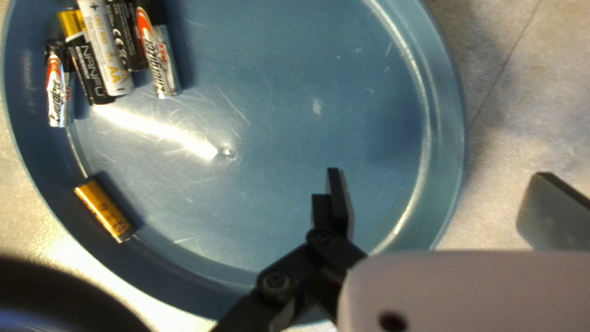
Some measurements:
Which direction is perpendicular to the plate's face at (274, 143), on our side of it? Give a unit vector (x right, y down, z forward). [-0.15, 0.44, -0.88]
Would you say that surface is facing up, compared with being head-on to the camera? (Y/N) N
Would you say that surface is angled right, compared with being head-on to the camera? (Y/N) N
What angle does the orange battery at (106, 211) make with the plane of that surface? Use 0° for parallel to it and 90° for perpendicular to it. 0 degrees
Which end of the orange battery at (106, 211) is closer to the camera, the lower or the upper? Upper
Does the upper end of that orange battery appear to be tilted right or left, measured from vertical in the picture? Left
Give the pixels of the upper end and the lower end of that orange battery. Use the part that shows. (83, 183) and (128, 239)
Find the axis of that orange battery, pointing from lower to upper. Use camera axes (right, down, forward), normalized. [-0.44, -0.83, -0.34]
